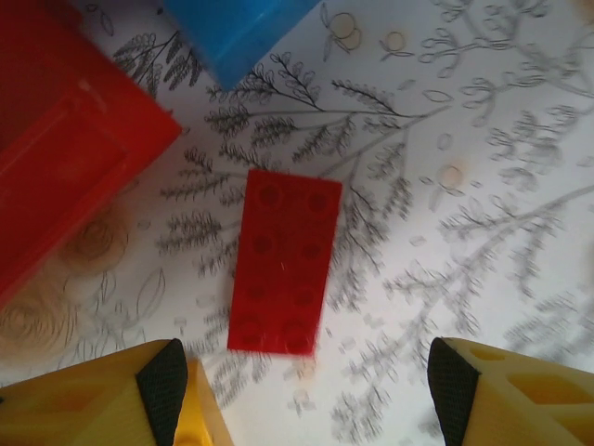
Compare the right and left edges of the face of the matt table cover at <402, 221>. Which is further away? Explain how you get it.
Normal (right, down, forward): x=0.07, y=0.15, z=-0.99
Result: the right edge
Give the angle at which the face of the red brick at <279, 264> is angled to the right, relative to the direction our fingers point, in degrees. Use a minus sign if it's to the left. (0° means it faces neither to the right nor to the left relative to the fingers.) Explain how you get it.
Normal (right, down, forward): x=0.03, y=0.16, z=-0.99
Fingers: x=0.01, y=-0.43, z=0.90
Result: 3
